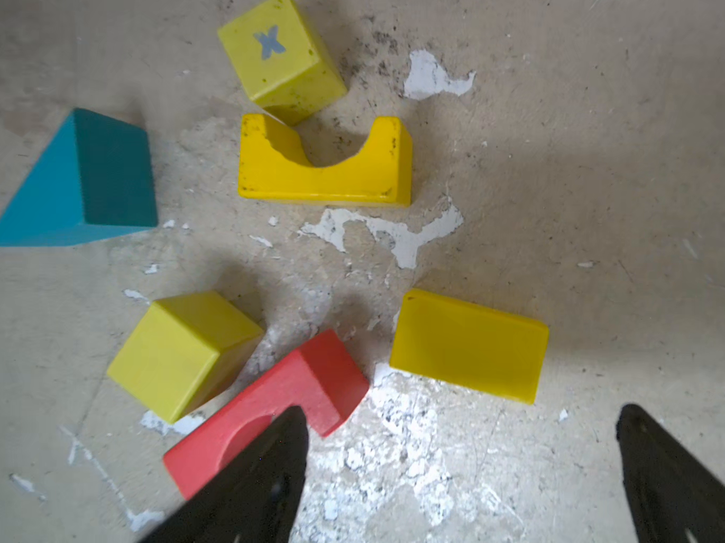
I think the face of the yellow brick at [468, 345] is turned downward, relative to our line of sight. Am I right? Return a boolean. True
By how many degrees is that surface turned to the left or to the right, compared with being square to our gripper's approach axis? Left by 2°
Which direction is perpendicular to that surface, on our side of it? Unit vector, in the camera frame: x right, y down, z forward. [-0.29, 0.10, -0.95]
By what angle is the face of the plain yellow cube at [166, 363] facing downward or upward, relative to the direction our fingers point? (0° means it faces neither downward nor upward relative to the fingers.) Up by 28°
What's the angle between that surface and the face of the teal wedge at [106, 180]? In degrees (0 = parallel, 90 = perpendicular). 88°
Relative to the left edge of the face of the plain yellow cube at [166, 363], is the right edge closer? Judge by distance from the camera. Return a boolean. True
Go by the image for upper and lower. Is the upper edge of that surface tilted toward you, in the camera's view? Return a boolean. True
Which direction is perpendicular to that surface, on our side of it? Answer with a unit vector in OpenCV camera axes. [-0.28, 0.10, -0.96]
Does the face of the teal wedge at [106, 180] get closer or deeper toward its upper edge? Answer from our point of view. Deeper
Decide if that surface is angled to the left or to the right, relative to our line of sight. Right
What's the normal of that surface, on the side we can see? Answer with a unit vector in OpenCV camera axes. [0.93, -0.15, -0.33]
